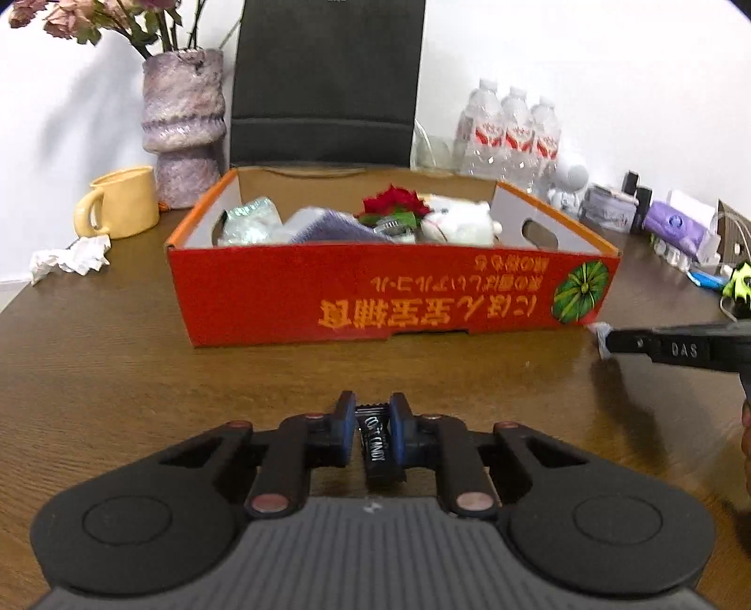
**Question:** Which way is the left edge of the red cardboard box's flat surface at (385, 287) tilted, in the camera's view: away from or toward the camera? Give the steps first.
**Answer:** Normal (right, down, forward): x=0.19, y=0.59, z=-0.78
Result: Toward

